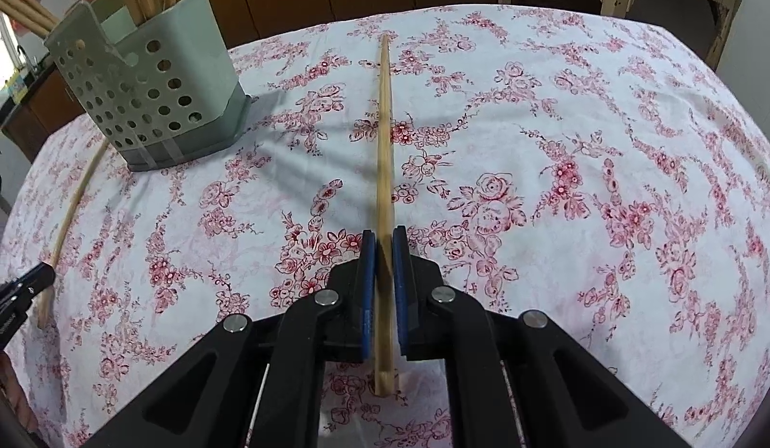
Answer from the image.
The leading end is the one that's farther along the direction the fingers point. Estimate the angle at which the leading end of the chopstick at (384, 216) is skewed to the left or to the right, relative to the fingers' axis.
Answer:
0 degrees
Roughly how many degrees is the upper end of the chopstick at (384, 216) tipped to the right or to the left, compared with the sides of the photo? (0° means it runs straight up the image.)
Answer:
0 degrees
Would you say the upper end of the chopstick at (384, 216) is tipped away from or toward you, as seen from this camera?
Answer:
away from me
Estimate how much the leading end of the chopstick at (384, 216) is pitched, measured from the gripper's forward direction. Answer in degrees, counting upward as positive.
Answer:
34
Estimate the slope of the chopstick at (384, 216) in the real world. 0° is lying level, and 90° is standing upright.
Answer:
1 degree
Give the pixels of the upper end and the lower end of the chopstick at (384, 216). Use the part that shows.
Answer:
(385, 34) and (384, 396)
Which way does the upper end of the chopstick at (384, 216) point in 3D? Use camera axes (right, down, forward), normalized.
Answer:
(0.00, -0.87, 0.49)
